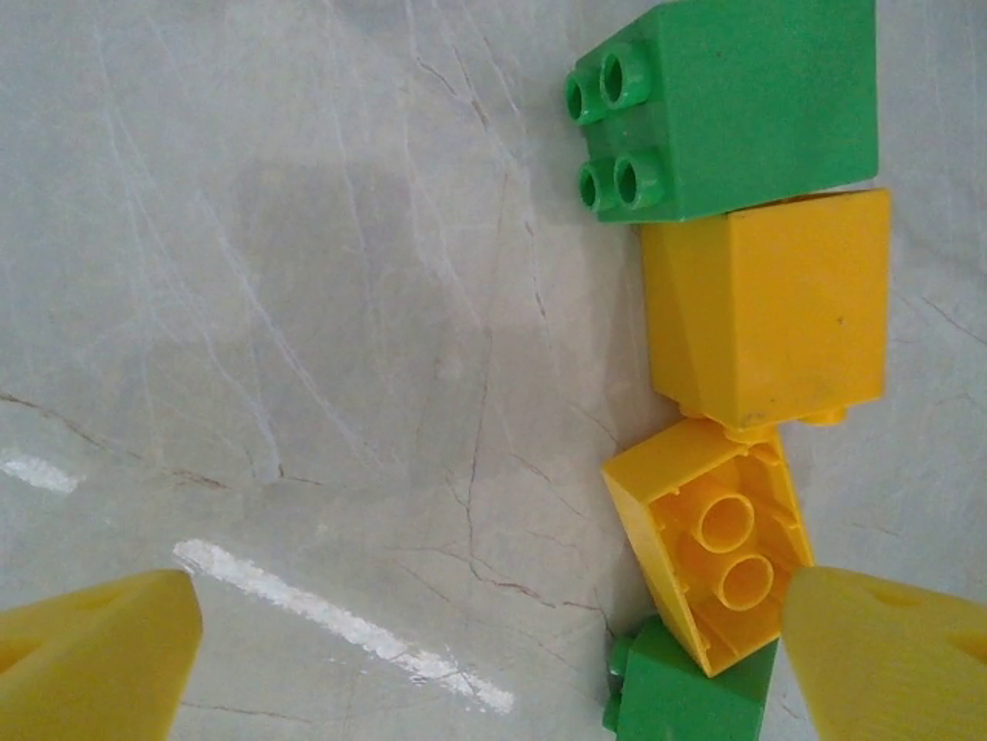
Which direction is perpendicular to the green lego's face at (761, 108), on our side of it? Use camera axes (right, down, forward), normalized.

x=0.23, y=0.21, z=-0.95

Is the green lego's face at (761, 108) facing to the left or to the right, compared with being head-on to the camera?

right

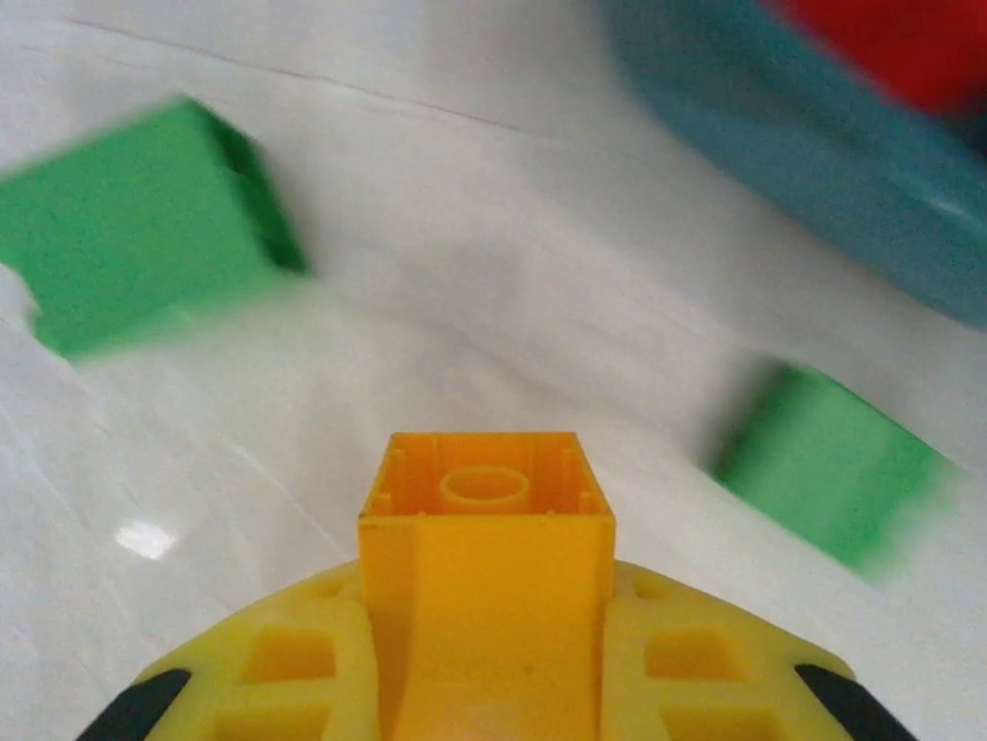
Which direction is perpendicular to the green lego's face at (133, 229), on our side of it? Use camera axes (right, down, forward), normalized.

x=0.05, y=0.12, z=-0.99

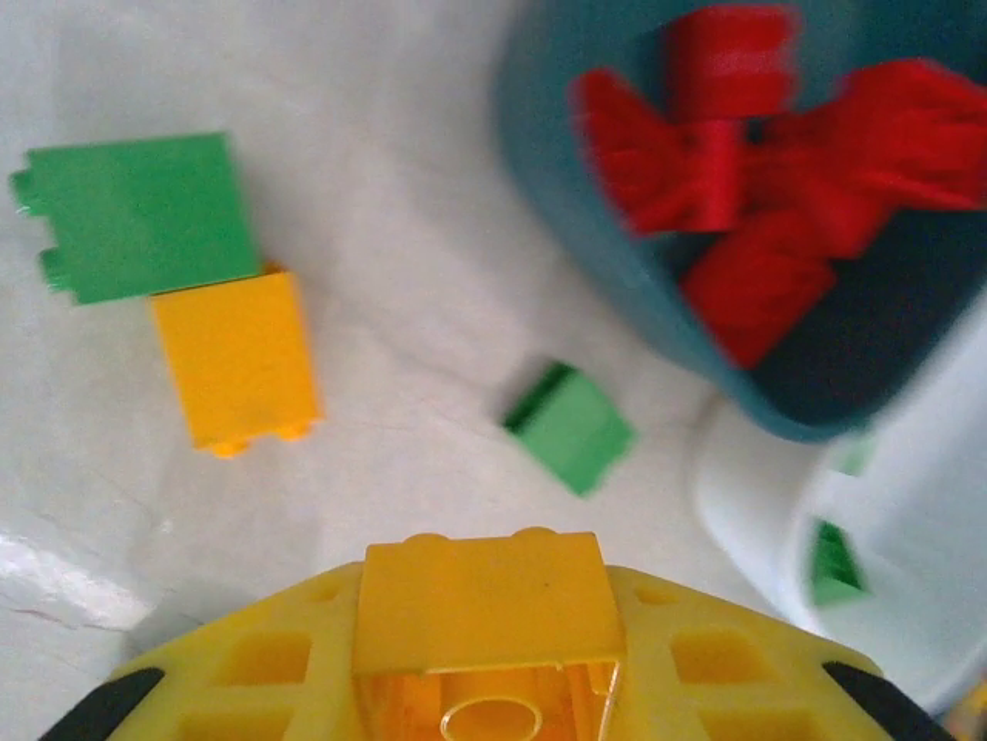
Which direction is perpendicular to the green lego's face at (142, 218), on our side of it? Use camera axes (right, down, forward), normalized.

x=0.39, y=0.22, z=-0.89

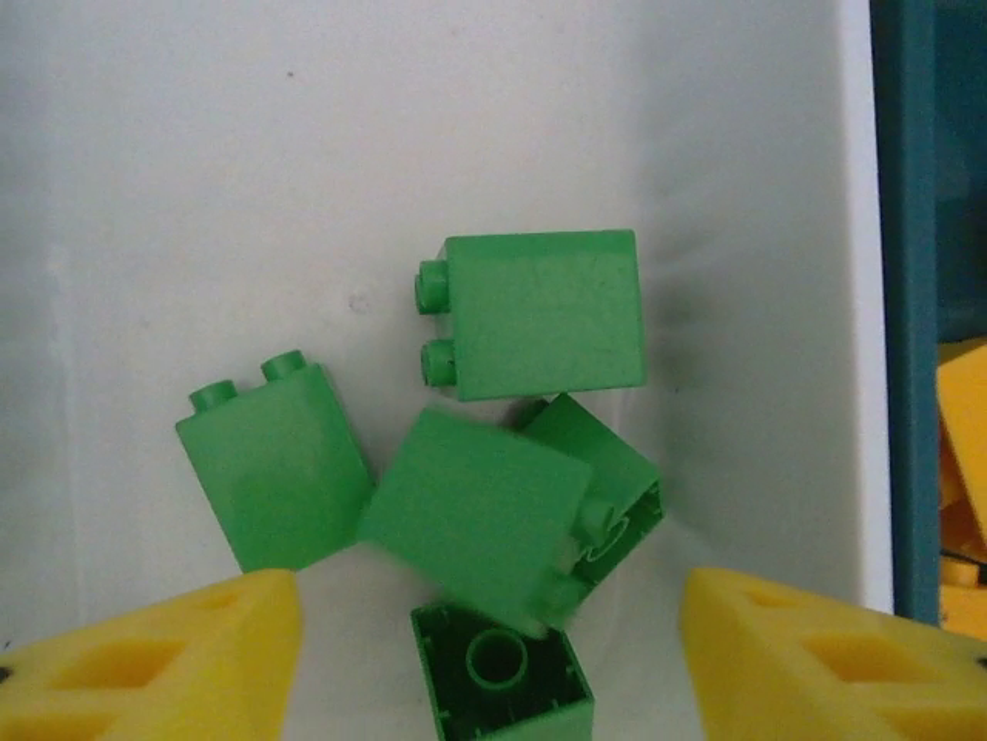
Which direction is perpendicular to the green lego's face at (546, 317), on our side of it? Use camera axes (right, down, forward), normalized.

x=0.13, y=-0.07, z=-0.99

